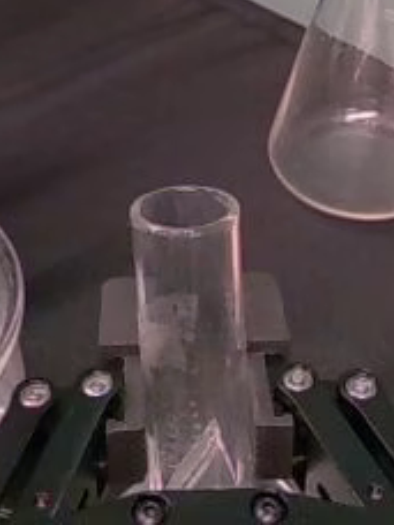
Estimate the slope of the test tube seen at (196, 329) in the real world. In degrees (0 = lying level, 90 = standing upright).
61 deg.

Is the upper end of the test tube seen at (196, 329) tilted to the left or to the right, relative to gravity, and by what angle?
1 deg to the left.

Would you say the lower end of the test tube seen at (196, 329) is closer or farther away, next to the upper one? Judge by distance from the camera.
Farther away.

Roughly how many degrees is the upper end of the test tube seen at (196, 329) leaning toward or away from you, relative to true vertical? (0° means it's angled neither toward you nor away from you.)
29 deg away from me.

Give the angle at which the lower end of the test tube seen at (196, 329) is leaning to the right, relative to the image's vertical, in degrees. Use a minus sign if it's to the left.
2

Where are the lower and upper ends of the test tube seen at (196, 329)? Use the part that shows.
(200, 488) and (192, 186)

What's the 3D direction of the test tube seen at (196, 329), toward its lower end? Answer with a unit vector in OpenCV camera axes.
x=0.02, y=0.97, z=0.26

